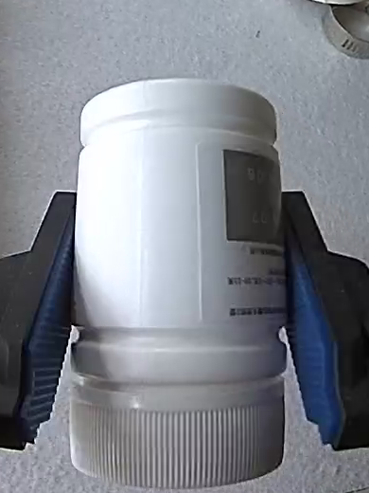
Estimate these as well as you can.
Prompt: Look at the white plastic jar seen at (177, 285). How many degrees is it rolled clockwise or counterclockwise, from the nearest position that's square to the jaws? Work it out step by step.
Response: Ends: upper (175, 80); lower (180, 487)
Axis, lower to upper (right, down, forward): (-0.02, -0.99, 0.12)
Fingers: (-0.02, -0.55, 0.84)
Result: Counterclockwise by 1 degree

